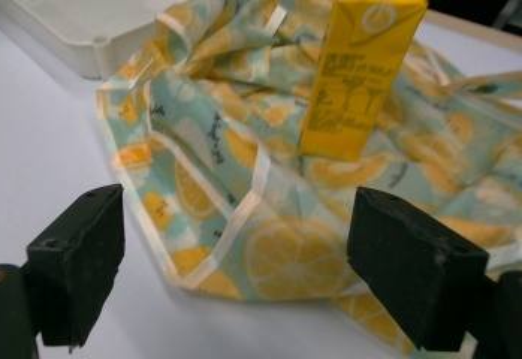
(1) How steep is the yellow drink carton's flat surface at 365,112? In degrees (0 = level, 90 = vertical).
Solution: 88°.
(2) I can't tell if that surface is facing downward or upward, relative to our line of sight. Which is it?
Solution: Down.
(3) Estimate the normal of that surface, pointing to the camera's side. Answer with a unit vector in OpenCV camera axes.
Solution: (-0.17, 0.72, -0.67)
